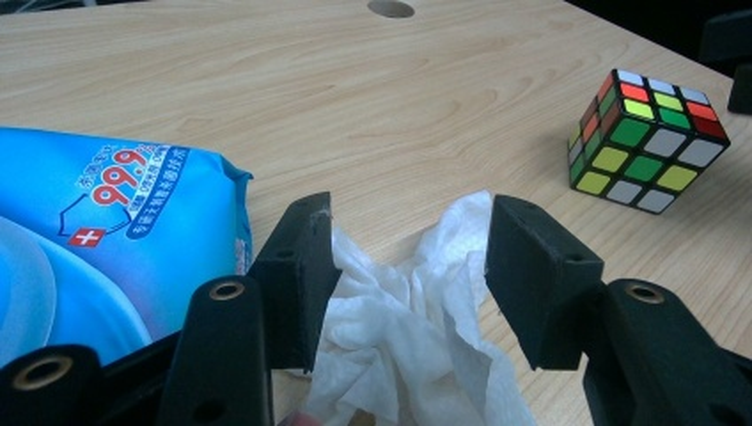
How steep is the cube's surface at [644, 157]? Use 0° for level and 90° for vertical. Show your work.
Normal (right, down, forward): x=-0.32, y=0.67, z=-0.67
Up: x=0.13, y=-0.66, z=-0.74
Result: 90°

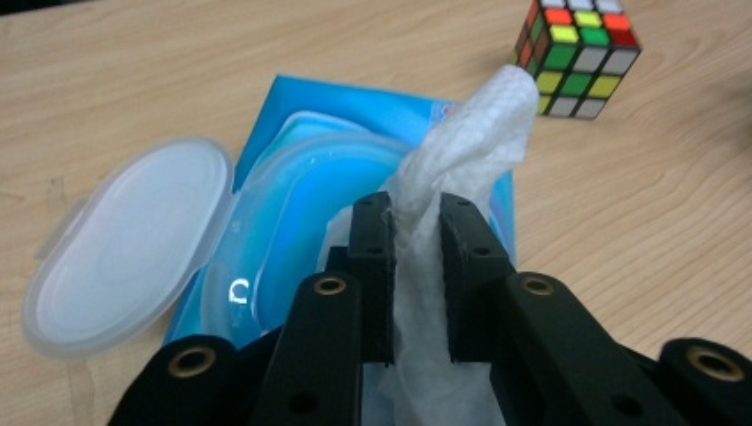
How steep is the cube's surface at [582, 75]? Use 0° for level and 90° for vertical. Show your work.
Normal (right, down, forward): x=-0.06, y=0.83, z=-0.56
Up: x=0.05, y=-0.54, z=-0.84
Result: 89°

